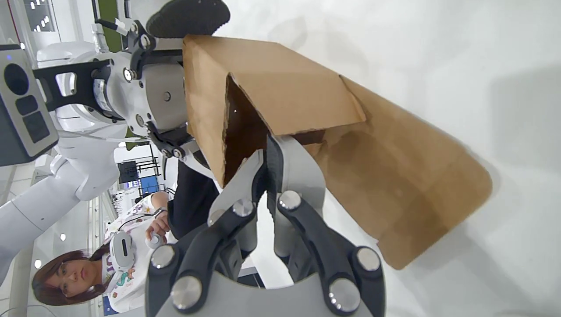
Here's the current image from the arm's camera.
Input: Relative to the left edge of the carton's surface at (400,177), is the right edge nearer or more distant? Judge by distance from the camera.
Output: nearer
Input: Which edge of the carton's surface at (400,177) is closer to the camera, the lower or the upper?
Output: upper
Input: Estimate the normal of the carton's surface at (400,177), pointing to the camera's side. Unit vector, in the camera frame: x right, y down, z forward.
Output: (-0.82, 0.16, -0.55)
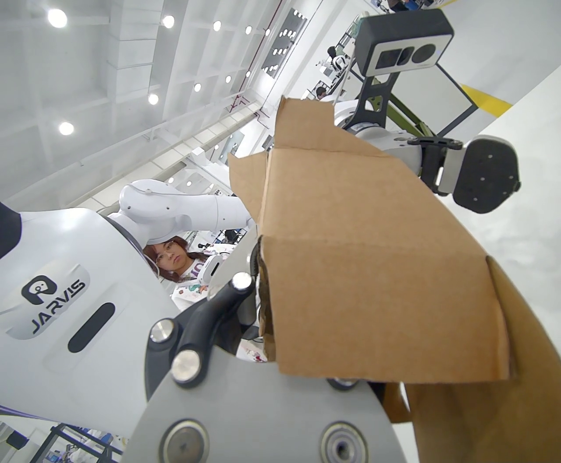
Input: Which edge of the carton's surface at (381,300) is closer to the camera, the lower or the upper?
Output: lower
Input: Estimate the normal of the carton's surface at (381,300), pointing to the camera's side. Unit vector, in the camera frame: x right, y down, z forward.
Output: (0.05, -0.48, -0.88)
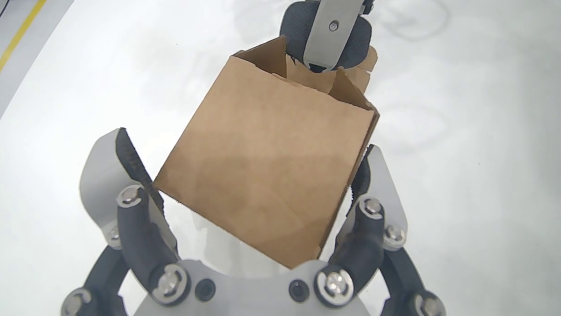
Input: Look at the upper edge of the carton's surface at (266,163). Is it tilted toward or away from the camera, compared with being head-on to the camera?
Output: away
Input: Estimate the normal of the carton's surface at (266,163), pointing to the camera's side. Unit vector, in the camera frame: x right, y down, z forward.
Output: (0.01, -0.26, -0.97)
